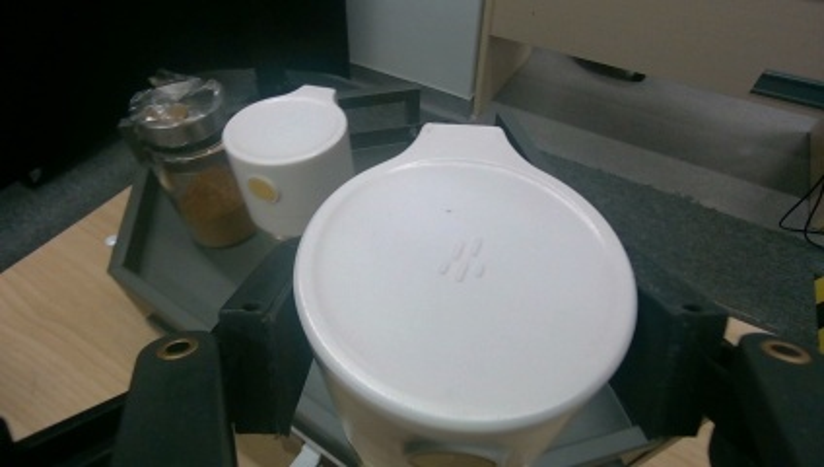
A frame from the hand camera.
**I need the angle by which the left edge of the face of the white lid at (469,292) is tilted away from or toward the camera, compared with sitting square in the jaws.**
0°

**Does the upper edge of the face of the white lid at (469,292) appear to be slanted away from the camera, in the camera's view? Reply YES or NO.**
YES

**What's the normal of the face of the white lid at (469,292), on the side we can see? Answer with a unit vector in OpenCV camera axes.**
x=0.02, y=-0.64, z=-0.76

